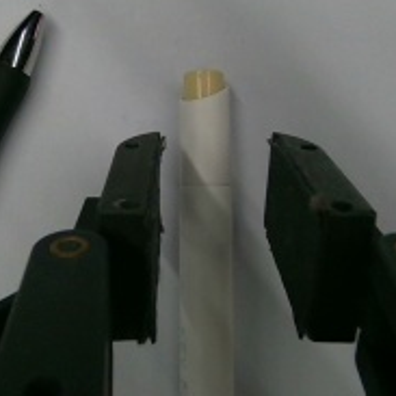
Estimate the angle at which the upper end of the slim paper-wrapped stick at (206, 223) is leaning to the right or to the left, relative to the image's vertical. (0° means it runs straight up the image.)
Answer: 0 degrees
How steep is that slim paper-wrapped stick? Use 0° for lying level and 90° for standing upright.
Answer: 1 degree
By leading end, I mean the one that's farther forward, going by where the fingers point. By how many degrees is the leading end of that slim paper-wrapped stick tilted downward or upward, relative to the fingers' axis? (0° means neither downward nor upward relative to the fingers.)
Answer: up by 64 degrees
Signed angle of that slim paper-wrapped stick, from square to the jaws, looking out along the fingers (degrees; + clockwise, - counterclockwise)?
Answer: 0
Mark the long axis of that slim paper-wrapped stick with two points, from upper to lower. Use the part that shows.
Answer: (205, 70) and (206, 395)
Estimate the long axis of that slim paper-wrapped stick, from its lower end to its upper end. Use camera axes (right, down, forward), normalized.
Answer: x=0.00, y=-1.00, z=0.01
